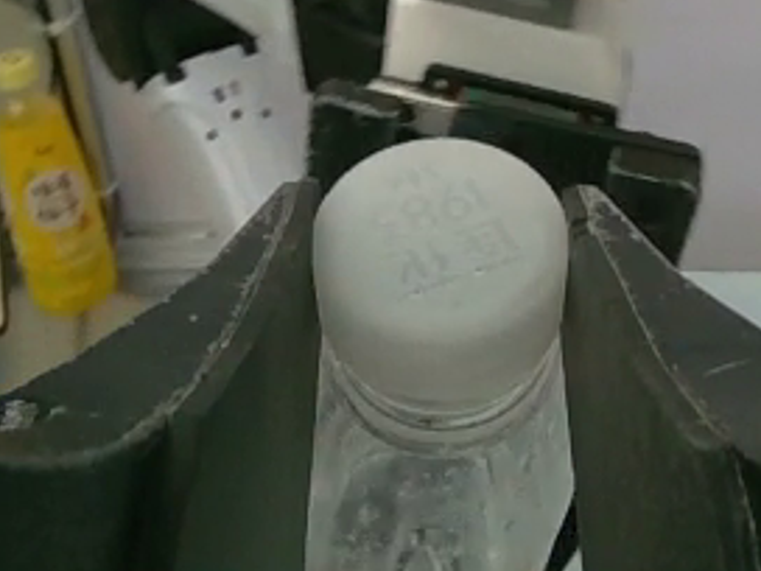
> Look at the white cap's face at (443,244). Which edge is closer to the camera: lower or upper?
The lower edge.
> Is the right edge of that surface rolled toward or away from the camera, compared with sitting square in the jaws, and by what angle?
Away from the camera by 2 deg.
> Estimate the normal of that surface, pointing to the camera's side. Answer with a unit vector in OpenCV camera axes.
[-0.03, -0.47, -0.88]
